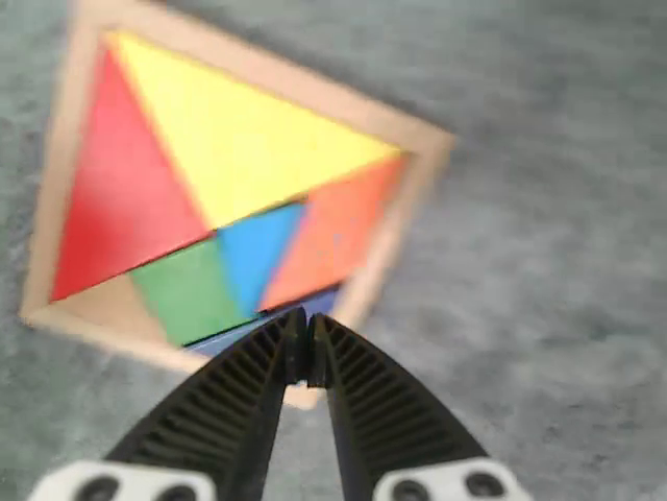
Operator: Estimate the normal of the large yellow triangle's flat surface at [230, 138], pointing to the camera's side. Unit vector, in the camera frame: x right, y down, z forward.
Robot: [-0.05, 0.39, -0.92]
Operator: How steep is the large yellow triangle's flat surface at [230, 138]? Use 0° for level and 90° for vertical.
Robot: 1 degree
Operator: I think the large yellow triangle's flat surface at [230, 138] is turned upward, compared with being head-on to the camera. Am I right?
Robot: no
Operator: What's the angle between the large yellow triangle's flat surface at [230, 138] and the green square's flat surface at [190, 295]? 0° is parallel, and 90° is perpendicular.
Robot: 2 degrees
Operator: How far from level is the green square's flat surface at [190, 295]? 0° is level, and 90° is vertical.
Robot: 3 degrees
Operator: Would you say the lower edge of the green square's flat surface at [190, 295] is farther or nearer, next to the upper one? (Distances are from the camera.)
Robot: farther
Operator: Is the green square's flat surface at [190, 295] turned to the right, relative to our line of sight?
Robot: no
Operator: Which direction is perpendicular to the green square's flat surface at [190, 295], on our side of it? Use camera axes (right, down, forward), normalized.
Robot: [-0.08, 0.41, -0.91]
